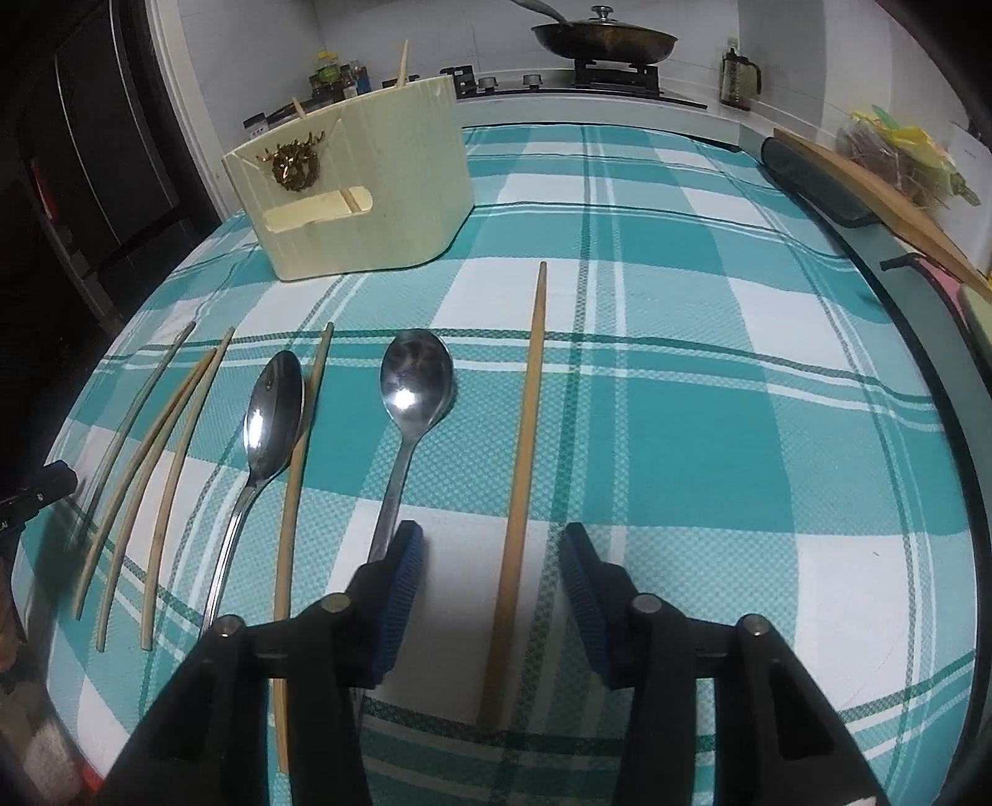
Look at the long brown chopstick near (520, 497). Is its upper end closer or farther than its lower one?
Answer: farther
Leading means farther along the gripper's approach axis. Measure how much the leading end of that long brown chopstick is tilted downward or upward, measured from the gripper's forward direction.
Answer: 42° up
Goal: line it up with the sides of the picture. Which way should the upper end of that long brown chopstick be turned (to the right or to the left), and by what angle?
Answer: turn it 7° left
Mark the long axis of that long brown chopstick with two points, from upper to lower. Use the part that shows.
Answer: (542, 261) and (487, 729)
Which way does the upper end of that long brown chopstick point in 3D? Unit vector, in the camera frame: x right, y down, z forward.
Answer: x=0.13, y=-0.79, z=0.60
